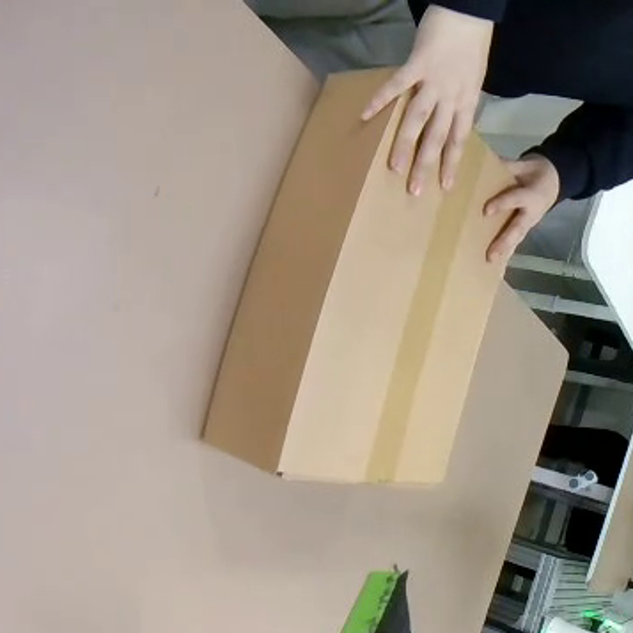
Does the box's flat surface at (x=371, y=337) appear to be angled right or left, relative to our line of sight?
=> right
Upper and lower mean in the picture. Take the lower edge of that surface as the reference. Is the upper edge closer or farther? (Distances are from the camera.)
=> closer
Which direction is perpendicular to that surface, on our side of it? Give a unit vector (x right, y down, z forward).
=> [0.69, 0.14, -0.71]
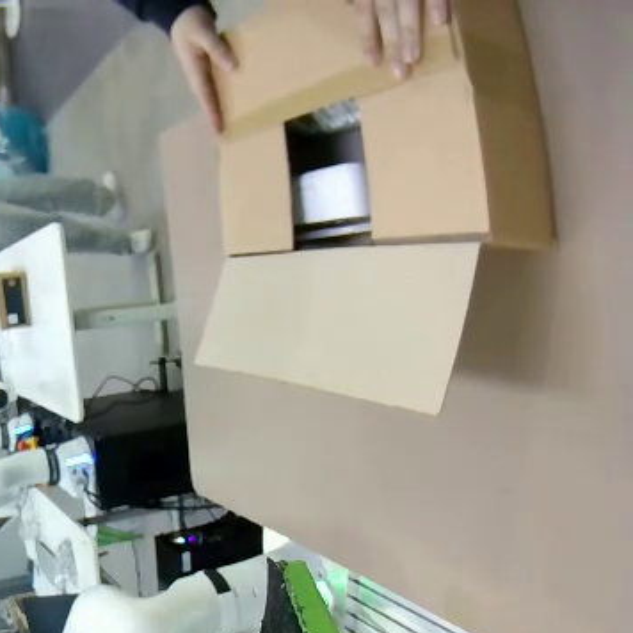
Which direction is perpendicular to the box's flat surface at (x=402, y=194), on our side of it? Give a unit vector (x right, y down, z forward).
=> [-0.78, 0.10, -0.62]
